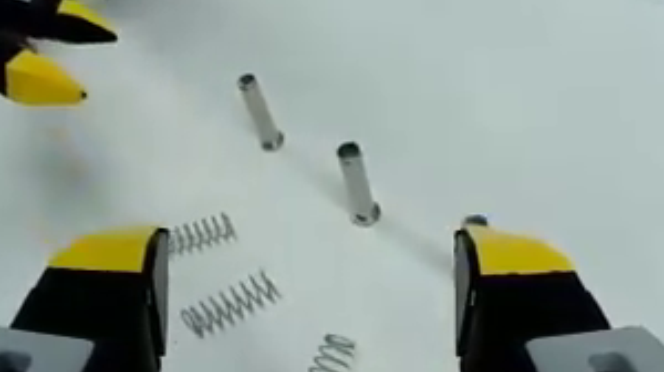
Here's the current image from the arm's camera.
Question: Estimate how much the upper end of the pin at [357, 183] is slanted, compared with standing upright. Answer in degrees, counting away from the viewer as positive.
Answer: -1

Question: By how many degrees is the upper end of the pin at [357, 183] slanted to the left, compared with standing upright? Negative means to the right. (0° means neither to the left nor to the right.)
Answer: 0

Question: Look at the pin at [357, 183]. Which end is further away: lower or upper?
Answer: lower

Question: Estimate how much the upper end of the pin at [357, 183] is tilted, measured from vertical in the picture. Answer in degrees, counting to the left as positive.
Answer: 16

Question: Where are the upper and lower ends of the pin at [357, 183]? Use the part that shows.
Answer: [345, 142] and [368, 225]

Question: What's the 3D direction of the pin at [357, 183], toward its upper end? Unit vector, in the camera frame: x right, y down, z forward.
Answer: (-0.20, -0.58, -0.79)

